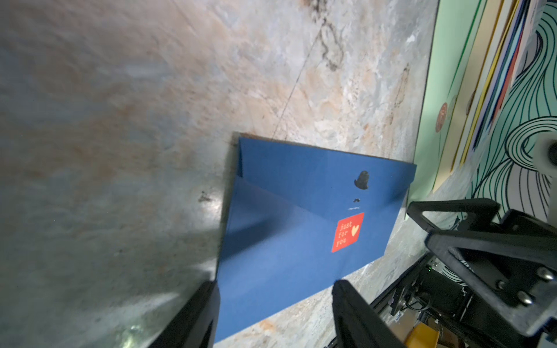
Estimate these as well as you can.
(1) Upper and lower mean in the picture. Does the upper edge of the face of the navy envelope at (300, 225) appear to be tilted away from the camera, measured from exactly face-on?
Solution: no
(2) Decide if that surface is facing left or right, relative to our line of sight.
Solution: right
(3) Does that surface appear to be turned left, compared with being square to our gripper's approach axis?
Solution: no
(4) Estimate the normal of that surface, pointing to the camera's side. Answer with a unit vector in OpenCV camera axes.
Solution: (0.59, 0.31, -0.75)
